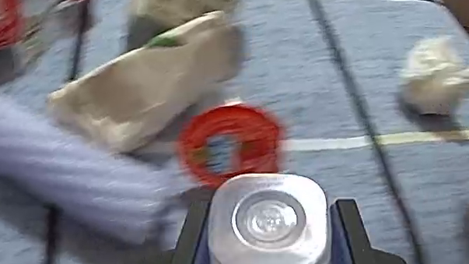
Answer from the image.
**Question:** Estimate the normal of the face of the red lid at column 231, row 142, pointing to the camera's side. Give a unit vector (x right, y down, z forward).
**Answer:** [0.15, 0.57, -0.81]

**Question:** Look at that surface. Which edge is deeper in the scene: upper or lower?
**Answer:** lower

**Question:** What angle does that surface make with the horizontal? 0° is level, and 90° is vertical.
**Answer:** 77 deg

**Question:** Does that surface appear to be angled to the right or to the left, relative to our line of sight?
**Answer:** right

